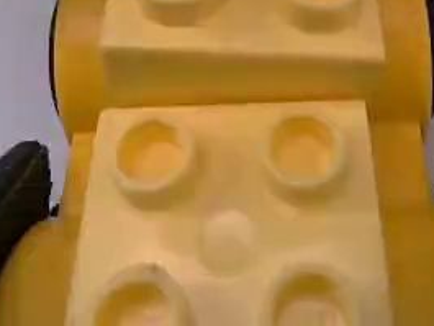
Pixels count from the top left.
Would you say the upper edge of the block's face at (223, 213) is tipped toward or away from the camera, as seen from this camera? away from the camera
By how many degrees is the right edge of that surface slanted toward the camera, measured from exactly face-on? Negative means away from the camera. 4
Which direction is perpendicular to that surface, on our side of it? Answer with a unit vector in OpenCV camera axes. (-0.07, -0.38, -0.92)
